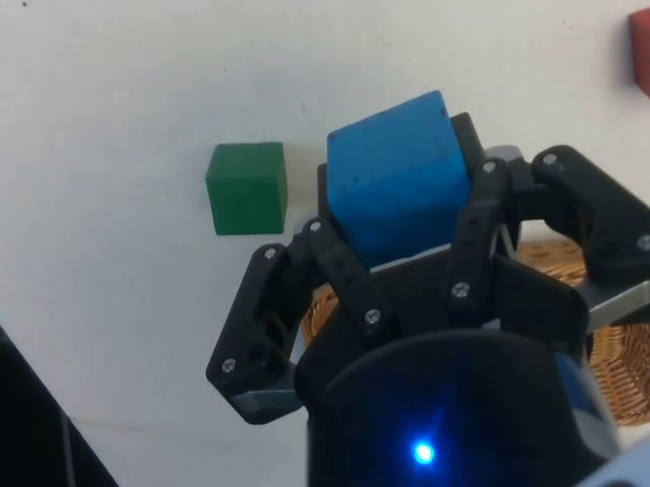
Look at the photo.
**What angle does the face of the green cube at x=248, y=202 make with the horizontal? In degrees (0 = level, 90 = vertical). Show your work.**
Normal (right, down, forward): [0.02, 0.62, -0.78]
Up: [-0.04, 0.59, -0.80]
Result: 4 degrees

